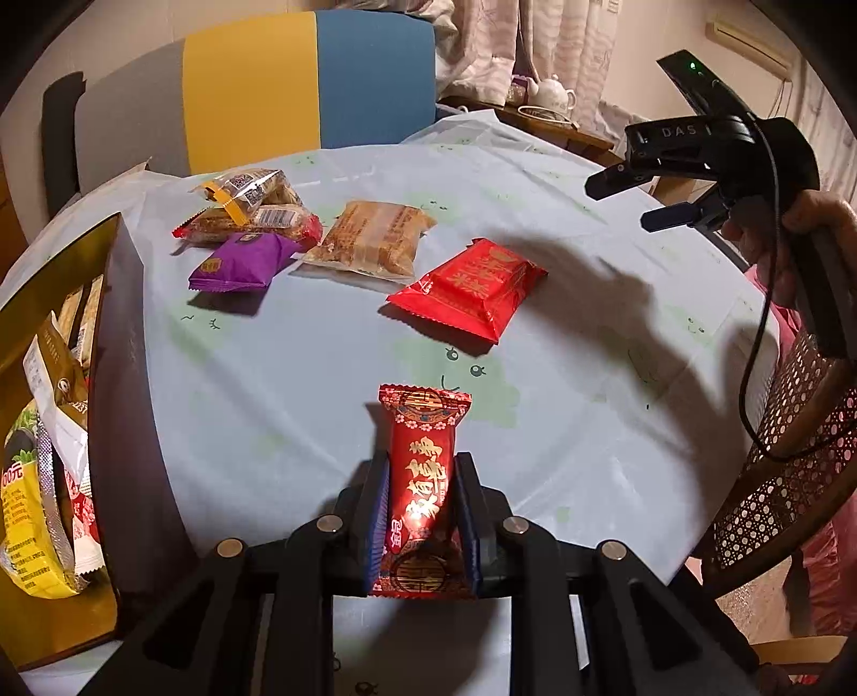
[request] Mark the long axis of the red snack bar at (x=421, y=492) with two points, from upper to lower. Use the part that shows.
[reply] (x=424, y=386) and (x=417, y=597)
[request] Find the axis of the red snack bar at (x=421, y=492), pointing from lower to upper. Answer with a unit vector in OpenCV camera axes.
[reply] [0.01, -0.76, 0.65]
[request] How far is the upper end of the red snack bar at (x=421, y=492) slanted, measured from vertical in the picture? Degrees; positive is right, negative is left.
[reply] 2
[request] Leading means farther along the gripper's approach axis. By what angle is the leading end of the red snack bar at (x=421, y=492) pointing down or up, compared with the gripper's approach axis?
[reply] Up by 38 deg
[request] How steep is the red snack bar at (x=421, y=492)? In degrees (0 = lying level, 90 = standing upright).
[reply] 1 deg
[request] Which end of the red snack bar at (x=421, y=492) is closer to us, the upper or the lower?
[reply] Lower
